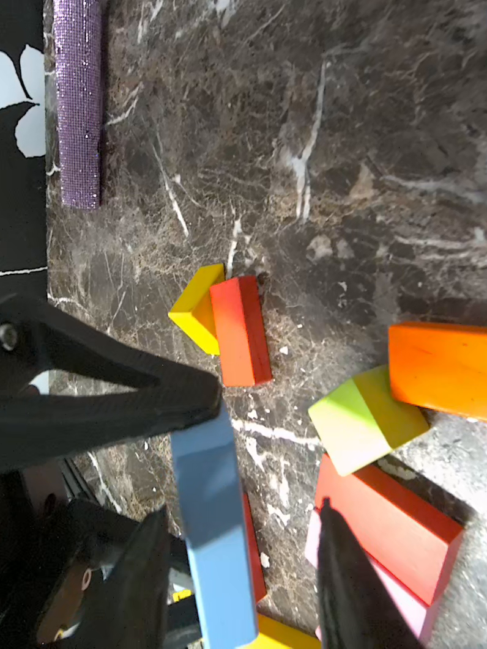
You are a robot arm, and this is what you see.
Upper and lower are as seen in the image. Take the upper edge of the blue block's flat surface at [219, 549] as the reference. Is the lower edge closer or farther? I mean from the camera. farther
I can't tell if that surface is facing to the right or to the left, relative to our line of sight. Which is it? right
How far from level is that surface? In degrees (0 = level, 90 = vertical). 59 degrees
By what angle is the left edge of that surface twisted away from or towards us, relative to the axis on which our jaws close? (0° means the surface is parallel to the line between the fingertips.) 8 degrees towards
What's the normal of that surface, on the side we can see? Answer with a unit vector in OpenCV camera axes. x=0.15, y=0.33, z=-0.93
